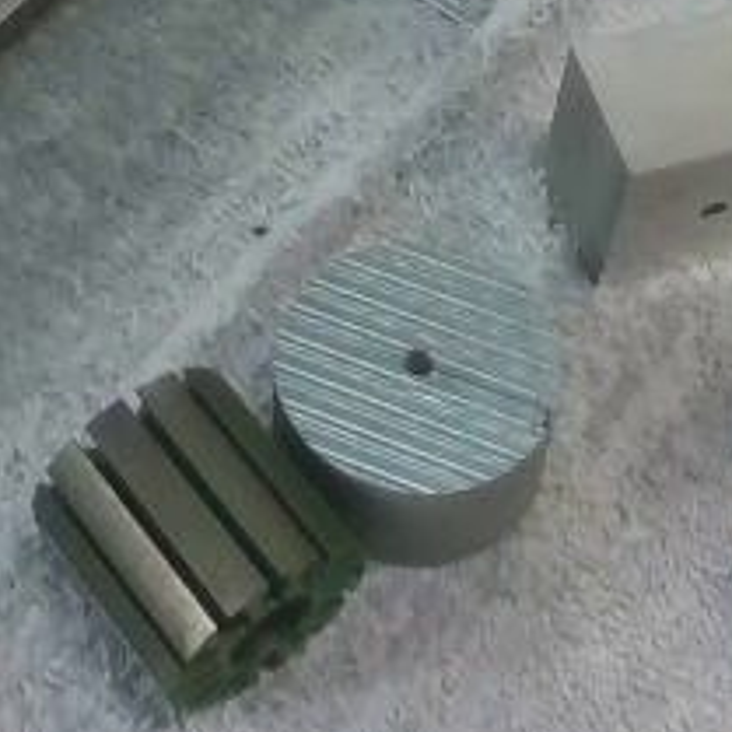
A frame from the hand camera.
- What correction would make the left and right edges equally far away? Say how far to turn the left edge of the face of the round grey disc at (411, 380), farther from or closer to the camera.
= Turn it 7° farther from the camera
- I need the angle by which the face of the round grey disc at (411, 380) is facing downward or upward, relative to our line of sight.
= 29° up
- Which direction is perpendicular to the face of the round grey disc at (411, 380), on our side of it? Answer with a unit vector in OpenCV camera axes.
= x=0.09, y=-0.49, z=-0.87
